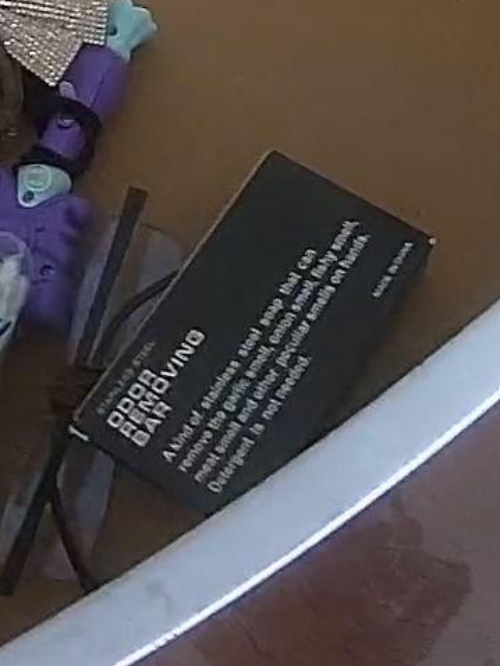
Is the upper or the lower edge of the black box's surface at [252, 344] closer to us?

Lower.

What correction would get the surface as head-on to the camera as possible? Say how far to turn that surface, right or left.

Turn it 3 degrees right.

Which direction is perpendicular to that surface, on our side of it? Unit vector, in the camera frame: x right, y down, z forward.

(-0.05, -0.25, -0.97)

